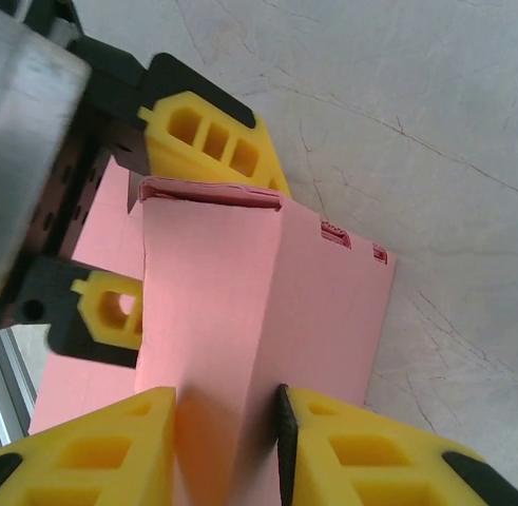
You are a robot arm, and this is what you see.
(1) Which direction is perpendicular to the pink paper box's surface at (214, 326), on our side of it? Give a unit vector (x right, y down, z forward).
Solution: (-0.47, -0.12, -0.87)
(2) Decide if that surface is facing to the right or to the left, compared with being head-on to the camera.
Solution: left
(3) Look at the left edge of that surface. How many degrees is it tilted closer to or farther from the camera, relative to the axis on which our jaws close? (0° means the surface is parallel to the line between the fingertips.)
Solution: 32 degrees farther
